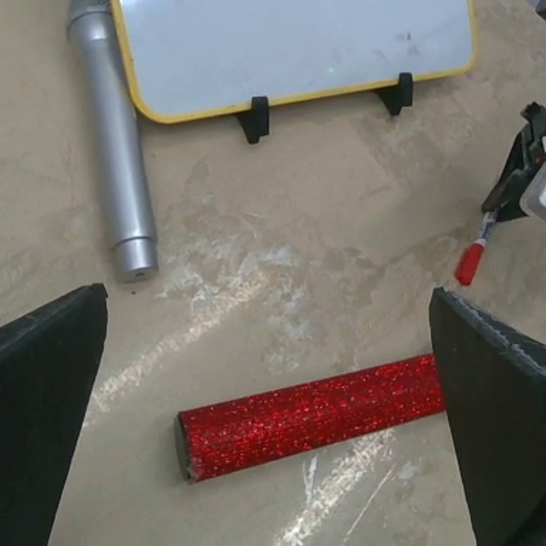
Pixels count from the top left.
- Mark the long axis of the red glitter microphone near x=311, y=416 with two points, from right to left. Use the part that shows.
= x=441, y=379 and x=177, y=453
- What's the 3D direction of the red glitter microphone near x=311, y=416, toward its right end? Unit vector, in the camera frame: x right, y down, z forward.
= [0.92, -0.14, 0.36]
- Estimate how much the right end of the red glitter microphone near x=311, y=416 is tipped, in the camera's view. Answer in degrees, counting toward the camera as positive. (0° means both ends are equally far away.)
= -23
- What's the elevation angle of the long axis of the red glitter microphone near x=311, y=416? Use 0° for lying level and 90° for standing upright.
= 1°.
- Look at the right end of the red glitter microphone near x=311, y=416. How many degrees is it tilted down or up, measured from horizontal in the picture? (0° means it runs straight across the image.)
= 16° up.
